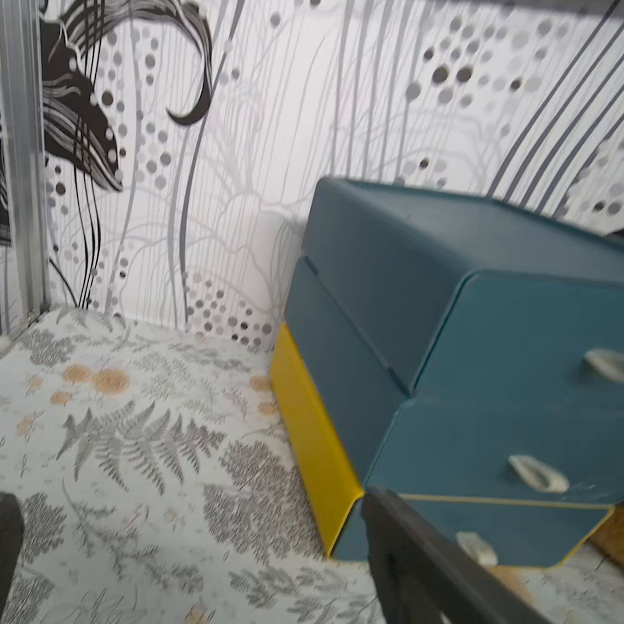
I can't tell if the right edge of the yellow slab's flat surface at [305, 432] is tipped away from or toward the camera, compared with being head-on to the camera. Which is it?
toward
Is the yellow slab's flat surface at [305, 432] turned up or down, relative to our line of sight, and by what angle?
1 degree up
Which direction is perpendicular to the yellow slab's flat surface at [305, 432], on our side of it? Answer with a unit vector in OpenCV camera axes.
(-0.92, -0.07, -0.39)
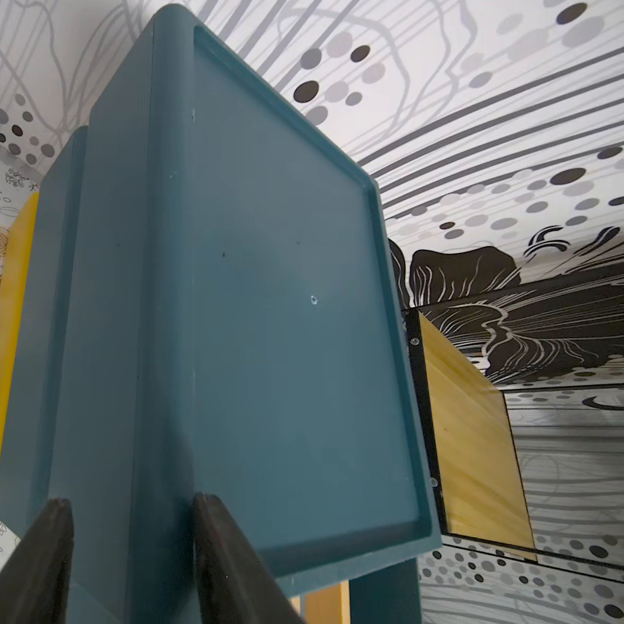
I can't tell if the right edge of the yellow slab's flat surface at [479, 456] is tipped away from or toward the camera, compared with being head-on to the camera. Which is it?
away
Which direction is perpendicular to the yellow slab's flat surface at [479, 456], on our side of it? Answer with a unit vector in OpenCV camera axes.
(0.87, -0.22, -0.44)
